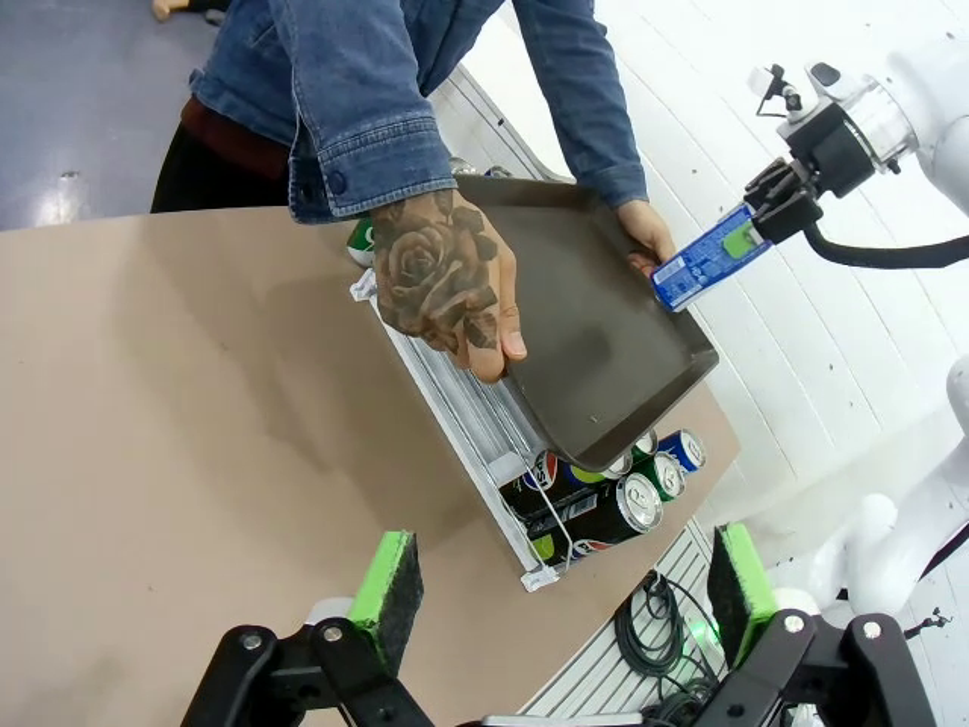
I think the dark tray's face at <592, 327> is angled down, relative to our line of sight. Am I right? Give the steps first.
Normal (right, down, forward): (0.61, -0.48, -0.63)
Result: No
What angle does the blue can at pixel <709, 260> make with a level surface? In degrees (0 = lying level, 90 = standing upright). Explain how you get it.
Ends: right <761, 223>; left <657, 297>
Axis, left to right (right, down, forward): (0.60, -0.47, -0.64)
Up: (0.59, -0.49, -0.64)
Result: 89°
